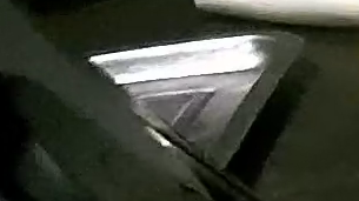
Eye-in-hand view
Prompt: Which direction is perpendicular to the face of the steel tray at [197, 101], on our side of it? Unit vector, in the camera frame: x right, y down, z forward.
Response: (-0.20, -0.91, -0.35)

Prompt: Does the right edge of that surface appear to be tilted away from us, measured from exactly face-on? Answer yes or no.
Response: no

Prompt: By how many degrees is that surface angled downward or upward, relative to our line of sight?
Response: upward by 69°

